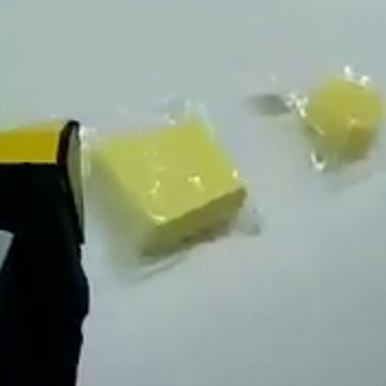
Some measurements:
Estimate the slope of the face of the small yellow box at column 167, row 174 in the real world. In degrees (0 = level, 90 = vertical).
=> 2 deg
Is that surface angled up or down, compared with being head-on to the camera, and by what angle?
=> 34 deg up
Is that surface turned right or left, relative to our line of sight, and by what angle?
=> 17 deg right
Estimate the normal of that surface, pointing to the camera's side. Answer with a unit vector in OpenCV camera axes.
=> (0.27, -0.52, -0.81)
